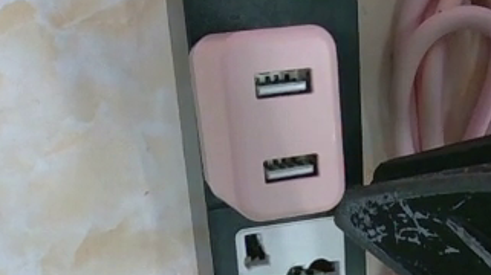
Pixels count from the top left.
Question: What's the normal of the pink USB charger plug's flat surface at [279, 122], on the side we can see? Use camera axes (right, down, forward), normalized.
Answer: x=0.20, y=0.10, z=-0.97

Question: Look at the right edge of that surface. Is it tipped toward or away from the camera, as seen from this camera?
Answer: Away

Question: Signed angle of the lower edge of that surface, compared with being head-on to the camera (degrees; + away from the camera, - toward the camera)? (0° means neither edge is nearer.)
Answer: 5

